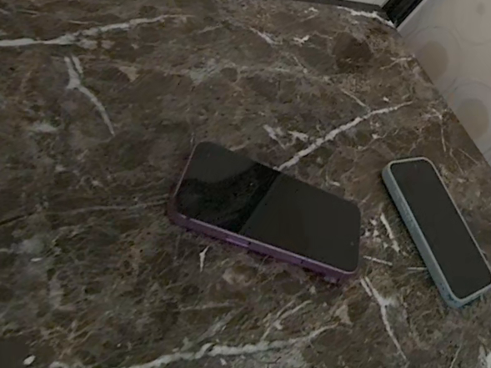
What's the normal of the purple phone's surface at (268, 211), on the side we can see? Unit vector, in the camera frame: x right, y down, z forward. x=0.49, y=-0.61, z=-0.63
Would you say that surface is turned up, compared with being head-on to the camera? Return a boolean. true
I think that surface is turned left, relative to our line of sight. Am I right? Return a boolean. false
